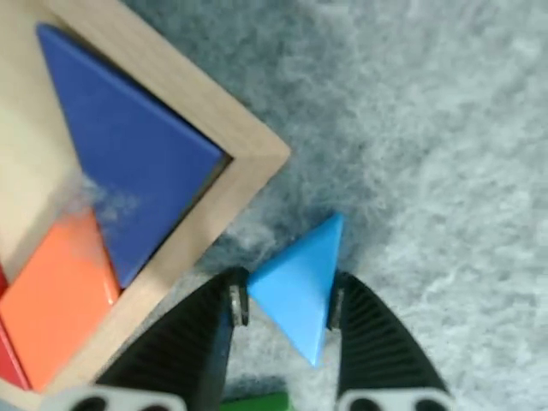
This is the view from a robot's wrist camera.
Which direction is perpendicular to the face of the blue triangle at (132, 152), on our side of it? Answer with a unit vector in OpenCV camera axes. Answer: x=-0.04, y=0.38, z=-0.92
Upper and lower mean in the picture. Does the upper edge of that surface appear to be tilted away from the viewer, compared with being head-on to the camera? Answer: no
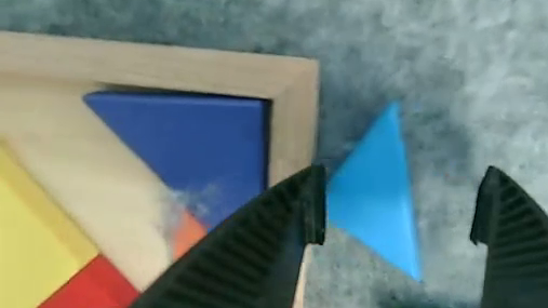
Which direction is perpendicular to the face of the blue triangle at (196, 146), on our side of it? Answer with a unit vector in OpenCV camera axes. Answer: x=-0.27, y=0.29, z=-0.92
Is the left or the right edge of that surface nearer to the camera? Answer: the right edge
